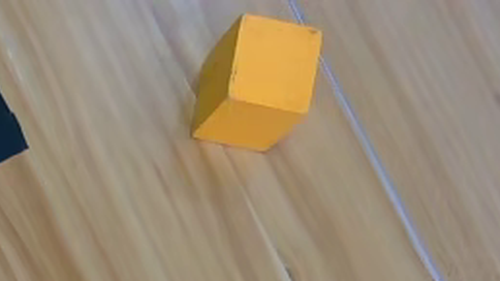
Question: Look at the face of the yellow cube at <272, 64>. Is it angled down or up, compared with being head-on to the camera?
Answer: Up.

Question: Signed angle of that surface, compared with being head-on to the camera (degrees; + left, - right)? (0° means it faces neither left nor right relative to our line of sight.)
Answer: -28

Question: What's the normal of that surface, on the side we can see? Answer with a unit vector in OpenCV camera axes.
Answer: x=0.41, y=-0.38, z=-0.83

